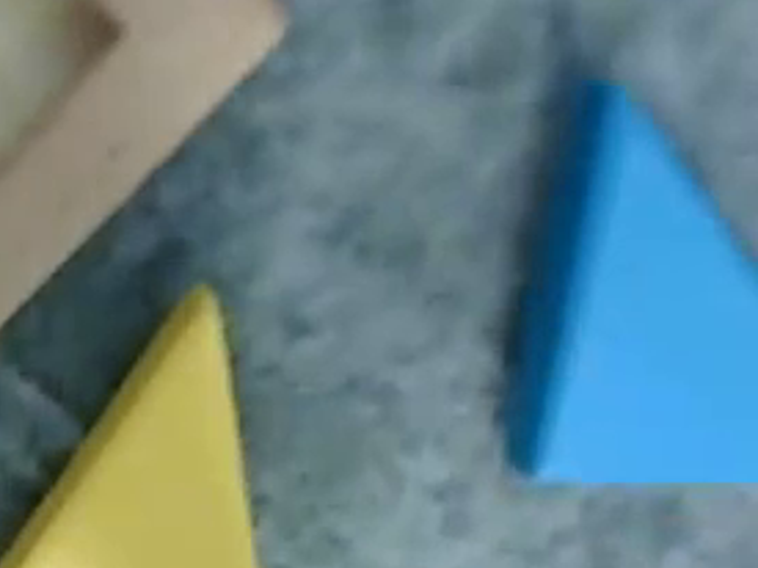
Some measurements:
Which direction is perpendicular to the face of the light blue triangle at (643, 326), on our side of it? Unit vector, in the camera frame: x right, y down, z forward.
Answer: (0.31, 0.18, -0.94)
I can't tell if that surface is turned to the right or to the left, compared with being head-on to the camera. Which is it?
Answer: To the right
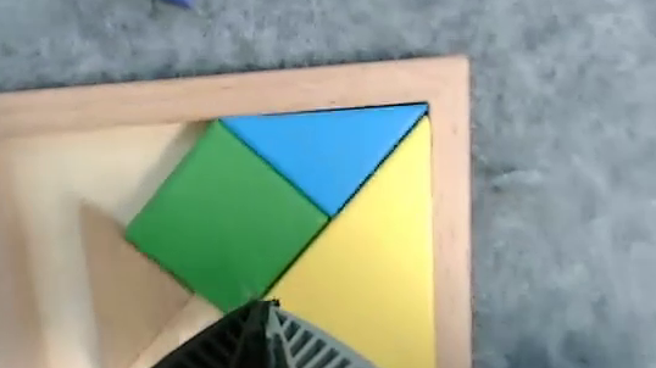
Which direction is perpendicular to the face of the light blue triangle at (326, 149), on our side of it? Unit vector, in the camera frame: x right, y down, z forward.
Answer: (0.07, 0.10, -0.99)
